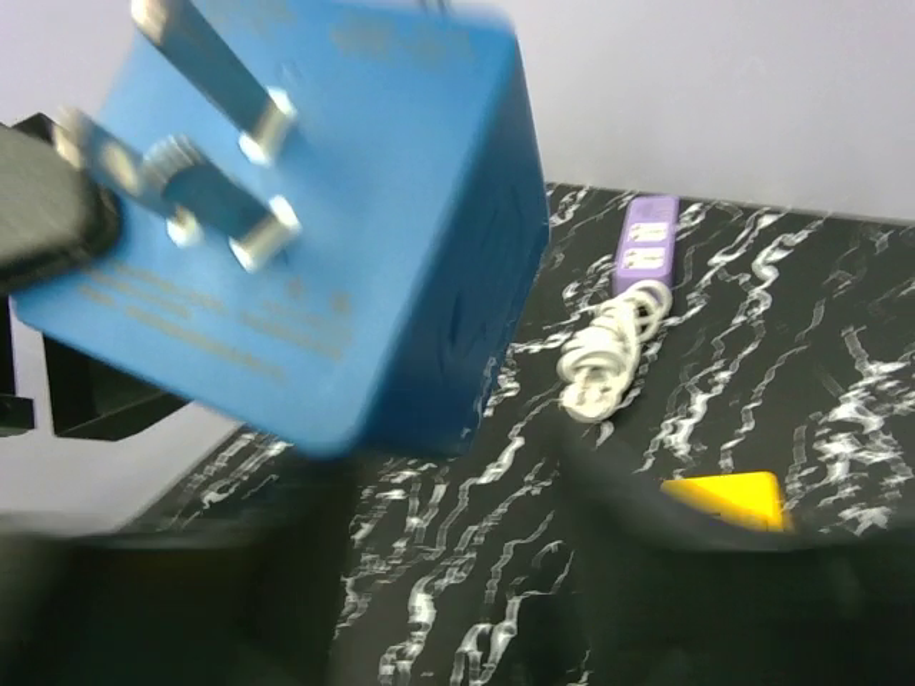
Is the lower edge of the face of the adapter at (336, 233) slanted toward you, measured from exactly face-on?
Yes.
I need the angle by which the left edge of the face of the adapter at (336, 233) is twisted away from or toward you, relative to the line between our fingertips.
Away from me by 13 degrees.
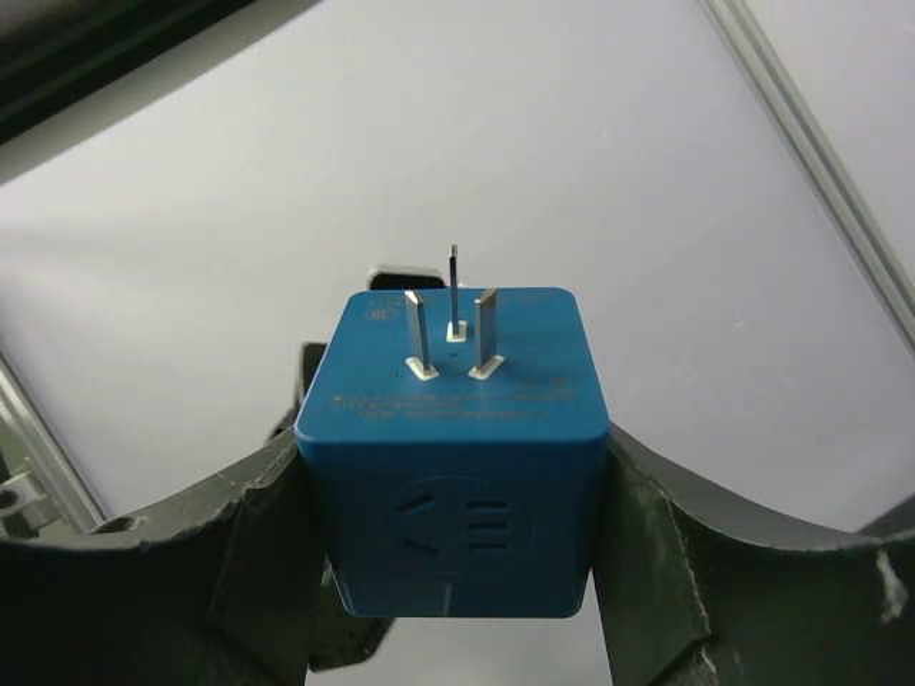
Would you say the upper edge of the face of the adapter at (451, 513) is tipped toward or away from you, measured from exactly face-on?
Toward me.
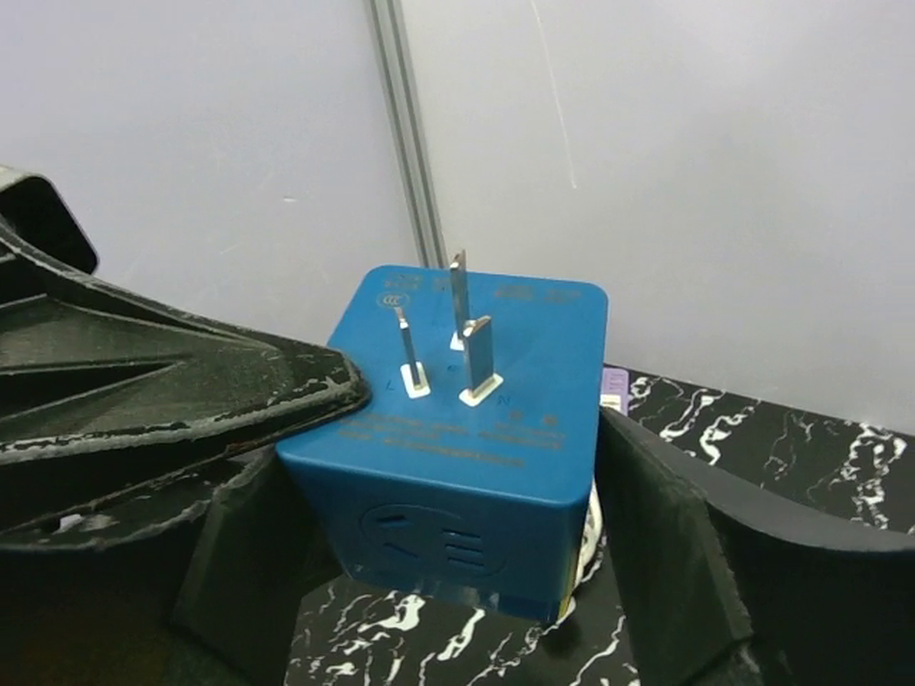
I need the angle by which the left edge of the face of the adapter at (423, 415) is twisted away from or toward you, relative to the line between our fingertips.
Away from me by 4 degrees.
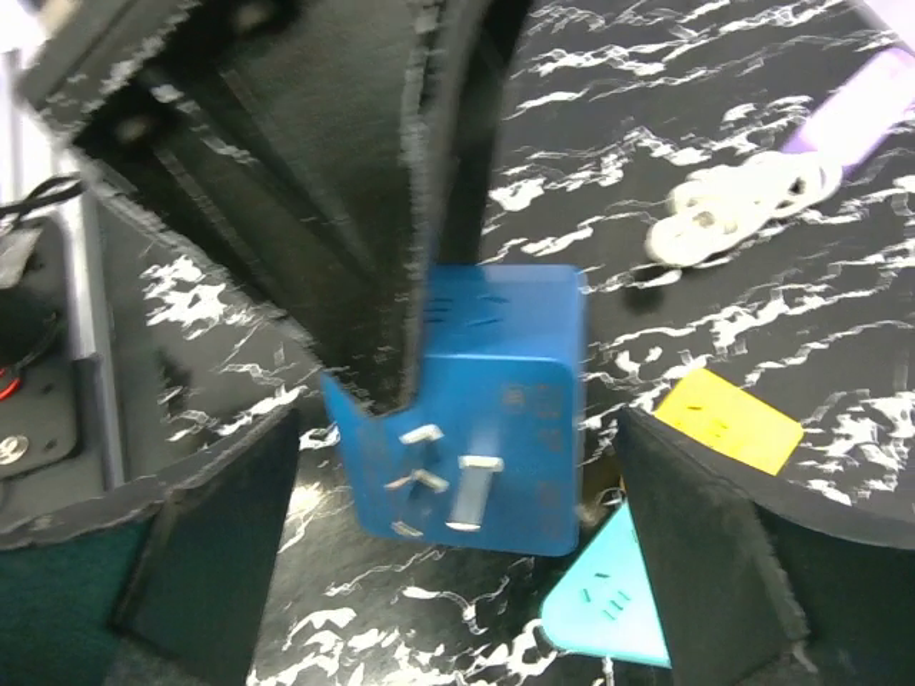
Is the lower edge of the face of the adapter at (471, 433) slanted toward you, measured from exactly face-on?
No.
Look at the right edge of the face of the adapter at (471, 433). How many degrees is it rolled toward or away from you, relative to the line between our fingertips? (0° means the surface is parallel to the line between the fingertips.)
Toward me by 12 degrees.
